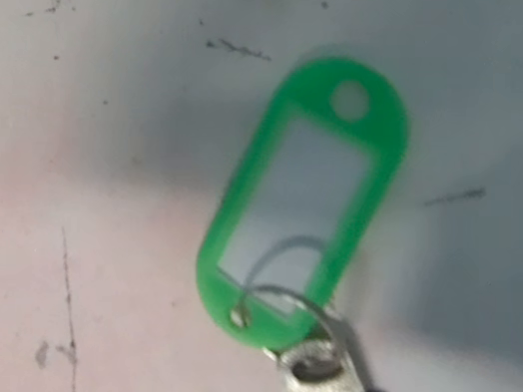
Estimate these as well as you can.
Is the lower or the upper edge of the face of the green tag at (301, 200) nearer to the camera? Upper
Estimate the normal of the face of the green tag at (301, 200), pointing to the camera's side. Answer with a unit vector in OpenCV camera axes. x=-0.21, y=0.23, z=-0.95
